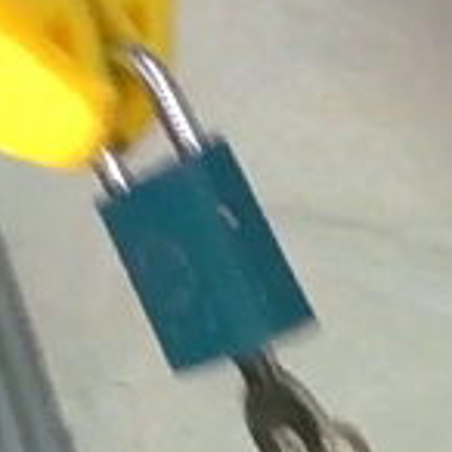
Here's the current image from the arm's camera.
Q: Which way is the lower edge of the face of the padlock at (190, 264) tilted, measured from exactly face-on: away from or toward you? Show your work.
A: Normal (right, down, forward): x=-0.62, y=0.31, z=-0.72
Result: Away
